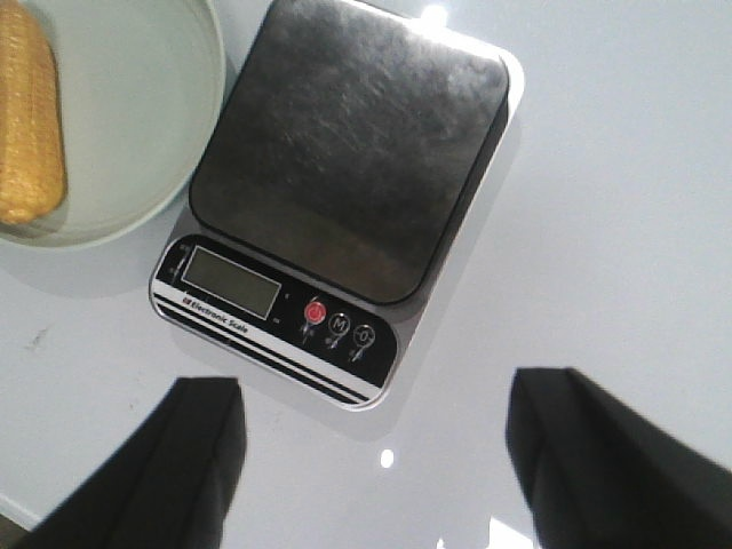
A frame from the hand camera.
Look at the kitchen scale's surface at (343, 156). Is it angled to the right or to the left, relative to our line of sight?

Left.

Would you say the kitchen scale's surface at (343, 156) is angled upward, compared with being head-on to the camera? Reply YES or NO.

YES

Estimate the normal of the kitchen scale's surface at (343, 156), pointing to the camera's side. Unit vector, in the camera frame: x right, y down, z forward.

[-0.15, -0.09, -0.98]

